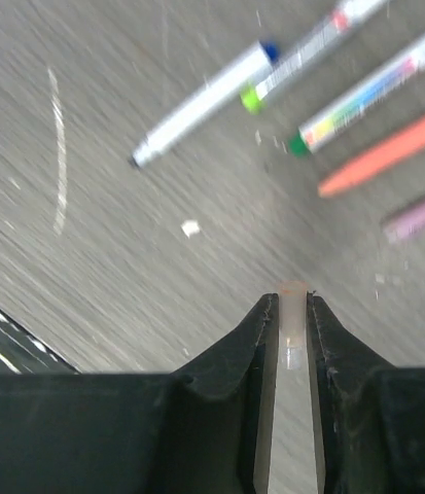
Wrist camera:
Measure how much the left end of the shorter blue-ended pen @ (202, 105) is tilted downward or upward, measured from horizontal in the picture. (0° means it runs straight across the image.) 39° downward.
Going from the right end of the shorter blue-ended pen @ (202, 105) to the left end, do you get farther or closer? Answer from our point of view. Farther.
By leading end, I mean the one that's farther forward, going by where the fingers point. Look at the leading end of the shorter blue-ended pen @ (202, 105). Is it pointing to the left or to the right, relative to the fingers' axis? To the right.
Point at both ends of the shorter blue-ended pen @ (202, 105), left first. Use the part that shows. (130, 162) and (275, 47)
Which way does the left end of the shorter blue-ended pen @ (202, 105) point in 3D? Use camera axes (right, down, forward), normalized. x=-0.75, y=0.53, z=0.39
